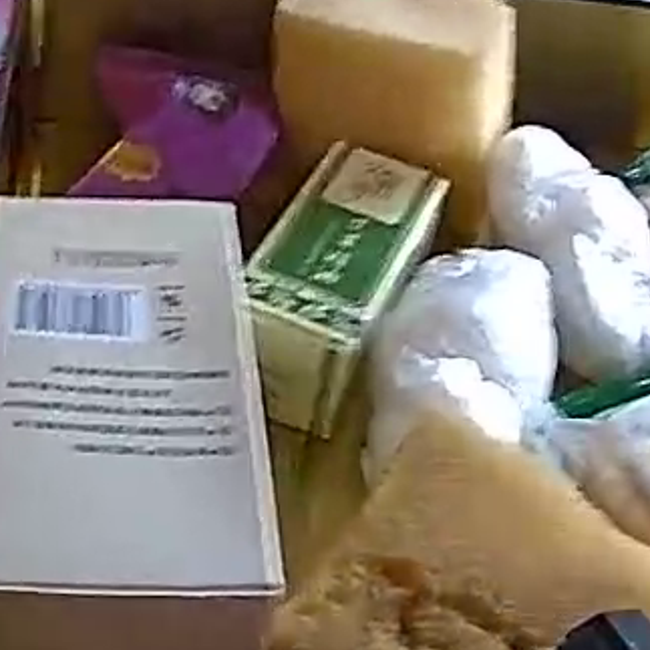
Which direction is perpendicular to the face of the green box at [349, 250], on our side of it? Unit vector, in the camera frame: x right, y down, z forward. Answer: x=0.14, y=-0.72, z=-0.68
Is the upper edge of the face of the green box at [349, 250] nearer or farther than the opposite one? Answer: Farther.
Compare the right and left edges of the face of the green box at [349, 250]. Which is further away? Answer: The right edge.
